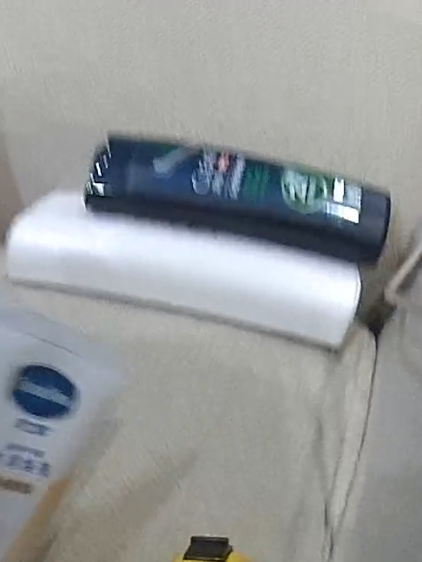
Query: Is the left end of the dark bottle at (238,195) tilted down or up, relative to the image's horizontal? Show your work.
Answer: Ends: left (88,169); right (385,235)
Result: up
